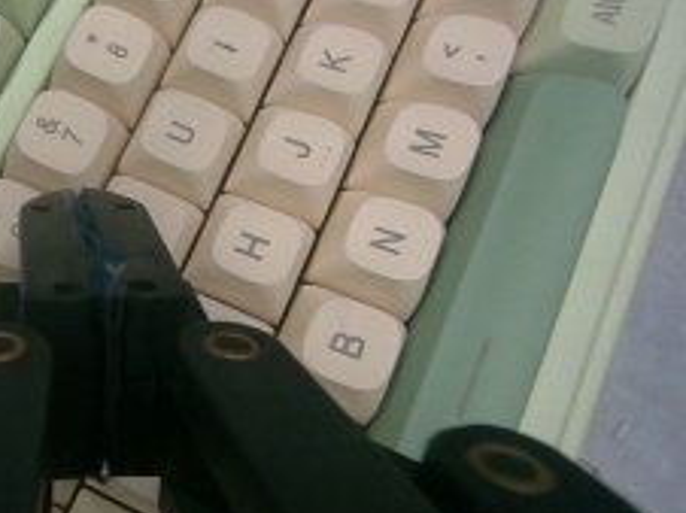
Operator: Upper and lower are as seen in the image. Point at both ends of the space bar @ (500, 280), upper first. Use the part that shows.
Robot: (578, 77) and (431, 462)
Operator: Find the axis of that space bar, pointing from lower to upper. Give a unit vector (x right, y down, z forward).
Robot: (0.33, -0.85, 0.41)
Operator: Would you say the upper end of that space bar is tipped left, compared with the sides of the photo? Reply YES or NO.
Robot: NO
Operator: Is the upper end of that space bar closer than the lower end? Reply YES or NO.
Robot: NO
